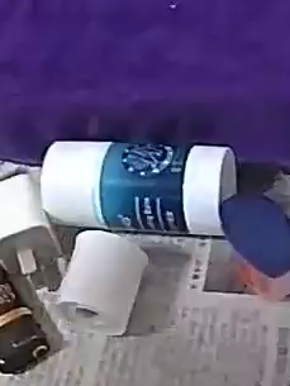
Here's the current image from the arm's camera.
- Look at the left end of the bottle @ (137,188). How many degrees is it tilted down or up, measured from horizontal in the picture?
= 3° up
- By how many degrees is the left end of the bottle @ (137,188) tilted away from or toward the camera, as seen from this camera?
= 18° away
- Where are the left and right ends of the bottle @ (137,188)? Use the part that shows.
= (41,182) and (234,193)
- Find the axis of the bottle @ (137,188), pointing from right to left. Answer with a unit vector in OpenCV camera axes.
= (-0.95, -0.04, 0.30)
